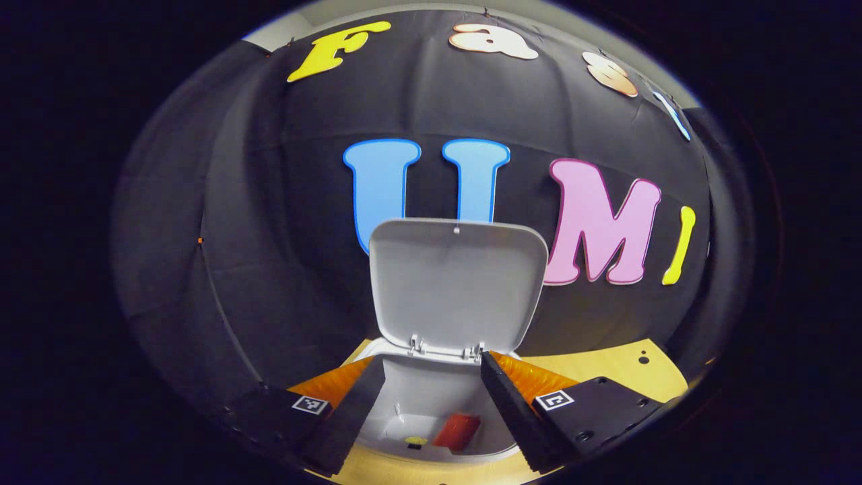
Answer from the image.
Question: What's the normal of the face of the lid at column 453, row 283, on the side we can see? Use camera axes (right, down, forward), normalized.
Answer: (-0.17, 0.31, -0.94)

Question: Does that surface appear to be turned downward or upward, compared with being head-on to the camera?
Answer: downward

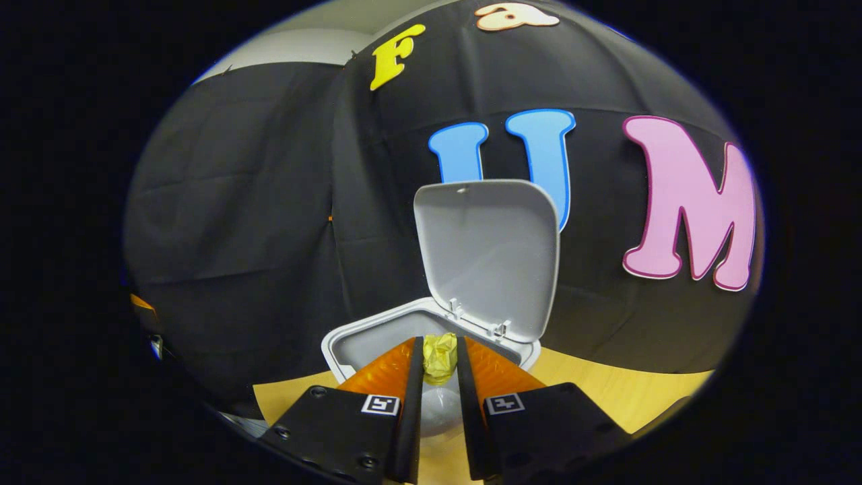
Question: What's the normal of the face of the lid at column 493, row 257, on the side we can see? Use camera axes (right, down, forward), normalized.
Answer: (-0.76, 0.29, -0.57)

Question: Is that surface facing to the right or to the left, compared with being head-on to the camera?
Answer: to the left

